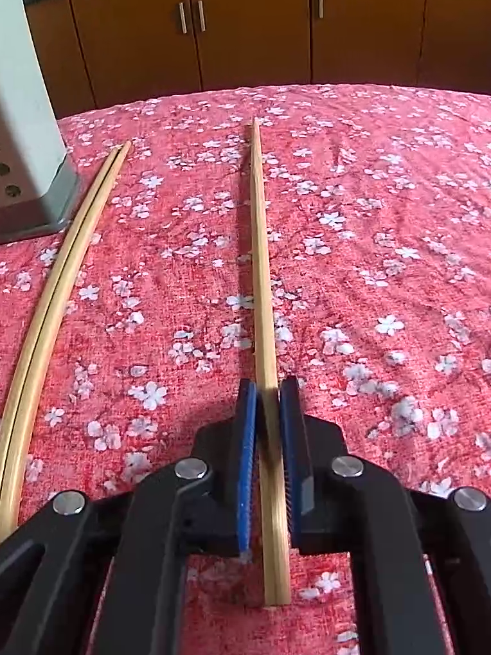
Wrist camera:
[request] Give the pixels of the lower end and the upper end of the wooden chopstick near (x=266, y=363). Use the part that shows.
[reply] (x=279, y=605) and (x=254, y=118)
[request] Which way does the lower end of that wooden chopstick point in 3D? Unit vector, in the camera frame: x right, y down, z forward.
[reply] (0.01, 0.81, -0.59)
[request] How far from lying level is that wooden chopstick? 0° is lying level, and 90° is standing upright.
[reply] 0 deg
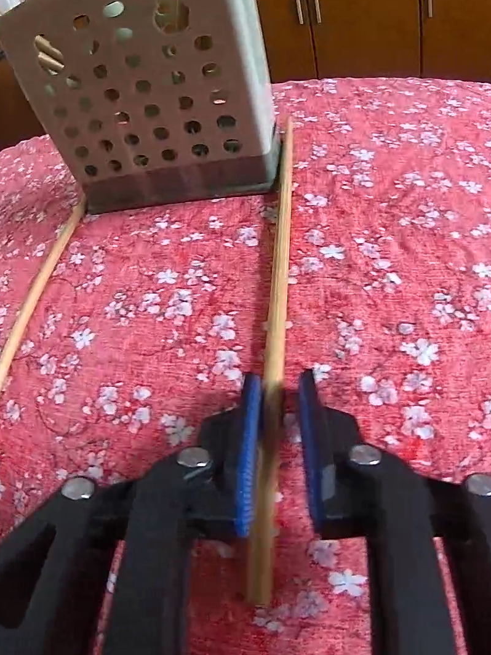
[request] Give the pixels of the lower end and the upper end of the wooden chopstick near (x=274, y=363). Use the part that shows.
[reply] (x=258, y=604) and (x=290, y=118)
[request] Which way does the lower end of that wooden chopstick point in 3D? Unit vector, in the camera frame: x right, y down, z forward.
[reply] (-0.10, 0.85, -0.52)
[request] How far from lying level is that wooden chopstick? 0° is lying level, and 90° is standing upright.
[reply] 0 deg
